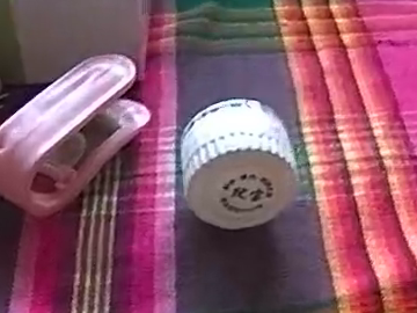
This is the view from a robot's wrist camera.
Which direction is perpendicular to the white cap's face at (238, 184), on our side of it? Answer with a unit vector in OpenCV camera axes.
x=0.13, y=0.57, z=-0.81
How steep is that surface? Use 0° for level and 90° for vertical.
83 deg
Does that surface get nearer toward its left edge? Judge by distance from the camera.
yes
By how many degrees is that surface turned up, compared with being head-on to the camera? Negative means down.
-38
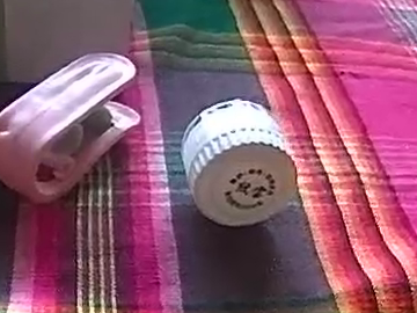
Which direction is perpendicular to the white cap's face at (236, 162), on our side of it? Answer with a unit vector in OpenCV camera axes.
x=0.22, y=0.53, z=-0.82
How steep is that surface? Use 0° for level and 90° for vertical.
85 deg
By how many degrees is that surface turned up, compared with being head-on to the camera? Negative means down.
-34
